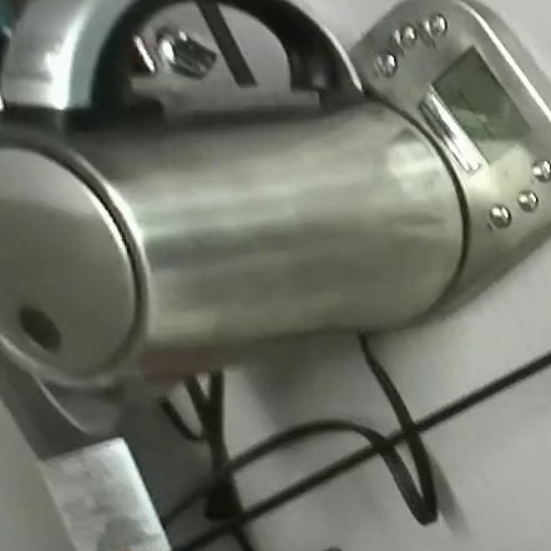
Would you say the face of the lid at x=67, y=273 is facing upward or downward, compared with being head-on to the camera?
downward
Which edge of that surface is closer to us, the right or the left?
the right edge
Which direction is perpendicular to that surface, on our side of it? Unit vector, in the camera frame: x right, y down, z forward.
[-0.64, 0.24, -0.73]
